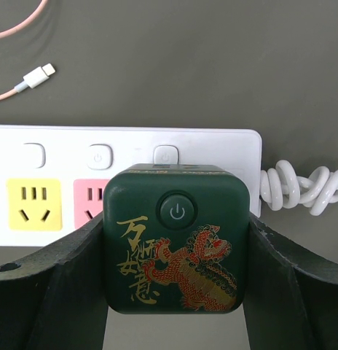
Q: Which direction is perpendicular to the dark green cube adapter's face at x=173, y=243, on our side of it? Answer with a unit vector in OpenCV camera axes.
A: (0.00, 0.04, -1.00)
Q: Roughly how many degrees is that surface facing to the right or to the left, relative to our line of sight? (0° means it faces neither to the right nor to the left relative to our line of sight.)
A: 1° right
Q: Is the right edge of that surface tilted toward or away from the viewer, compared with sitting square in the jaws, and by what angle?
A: 2° away
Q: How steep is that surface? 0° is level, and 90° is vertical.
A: 5°
